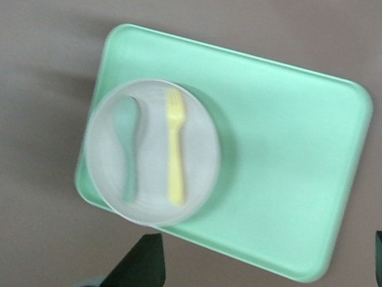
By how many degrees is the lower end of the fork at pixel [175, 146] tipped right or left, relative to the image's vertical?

1° right.

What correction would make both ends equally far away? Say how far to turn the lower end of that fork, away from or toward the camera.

Turn it 9° toward the camera.

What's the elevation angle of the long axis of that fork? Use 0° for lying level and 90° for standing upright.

2°.

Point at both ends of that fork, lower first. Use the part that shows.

[175, 205] and [174, 88]

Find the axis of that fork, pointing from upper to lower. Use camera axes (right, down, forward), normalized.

[0.02, 0.99, 0.16]

